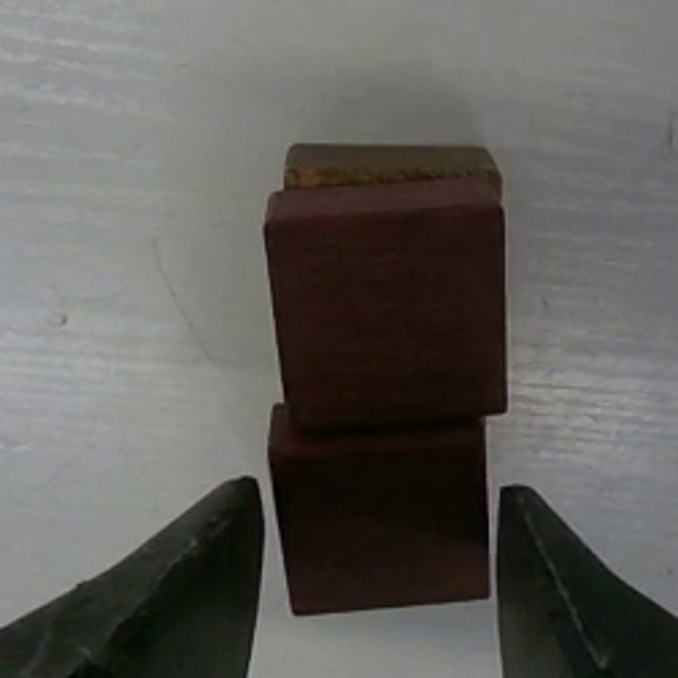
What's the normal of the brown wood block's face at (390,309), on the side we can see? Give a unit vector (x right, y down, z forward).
x=0.00, y=0.39, z=-0.92
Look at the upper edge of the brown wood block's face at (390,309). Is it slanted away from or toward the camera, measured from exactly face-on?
toward the camera
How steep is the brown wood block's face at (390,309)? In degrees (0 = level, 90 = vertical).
1 deg
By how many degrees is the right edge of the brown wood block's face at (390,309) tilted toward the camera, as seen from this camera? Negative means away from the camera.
-2
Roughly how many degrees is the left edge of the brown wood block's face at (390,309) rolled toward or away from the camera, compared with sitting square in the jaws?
4 deg toward the camera
